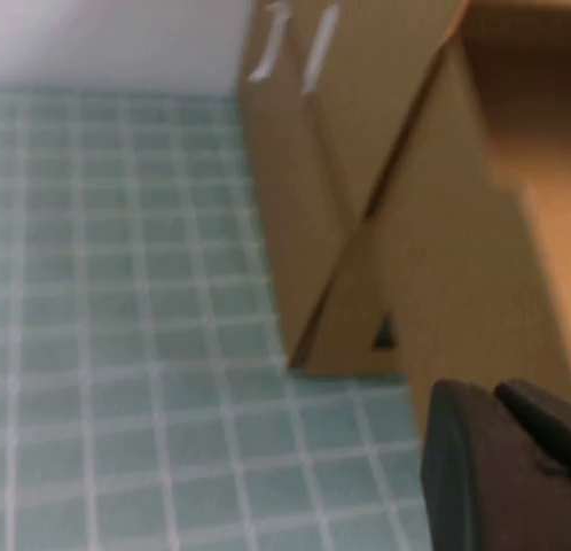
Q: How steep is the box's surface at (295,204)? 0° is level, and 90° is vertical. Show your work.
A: Normal (right, down, forward): (-0.96, -0.04, -0.28)
Up: (0.21, -0.65, -0.73)
Result: 88°
